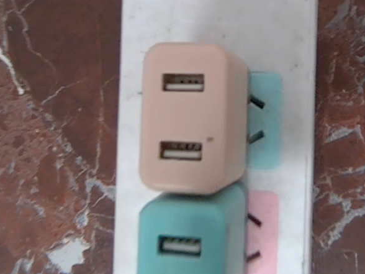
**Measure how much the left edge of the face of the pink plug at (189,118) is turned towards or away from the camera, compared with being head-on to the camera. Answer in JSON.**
{"direction": "away", "degrees": 16}

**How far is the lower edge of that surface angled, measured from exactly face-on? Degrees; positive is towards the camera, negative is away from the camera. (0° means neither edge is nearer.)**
-1

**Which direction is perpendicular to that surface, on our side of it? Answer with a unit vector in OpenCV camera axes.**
(-0.29, 0.05, -0.96)

